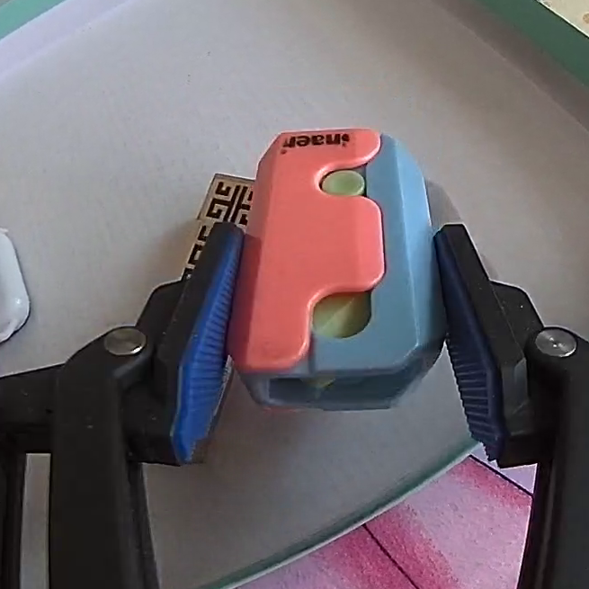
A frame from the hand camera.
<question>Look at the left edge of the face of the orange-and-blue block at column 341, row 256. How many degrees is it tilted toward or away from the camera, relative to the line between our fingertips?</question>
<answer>Away by 4 degrees</answer>
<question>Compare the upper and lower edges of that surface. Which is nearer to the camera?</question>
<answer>Lower</answer>
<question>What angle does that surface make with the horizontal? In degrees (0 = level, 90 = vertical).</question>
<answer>7 degrees</answer>
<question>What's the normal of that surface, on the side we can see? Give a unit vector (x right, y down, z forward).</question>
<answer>x=-0.12, y=-0.36, z=-0.93</answer>
